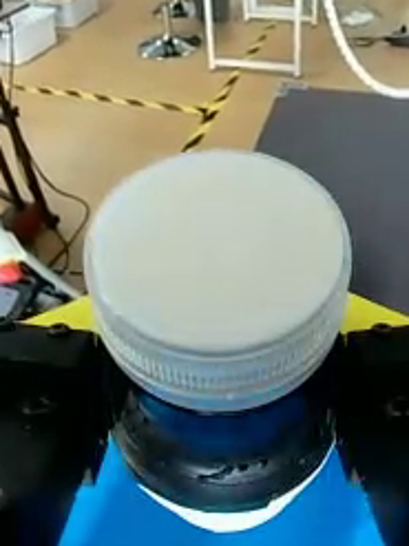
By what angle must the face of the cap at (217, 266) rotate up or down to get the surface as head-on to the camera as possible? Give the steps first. Normal (right, down, forward): x=-0.07, y=-0.42, z=-0.90
Result: Turn it down by 26 degrees
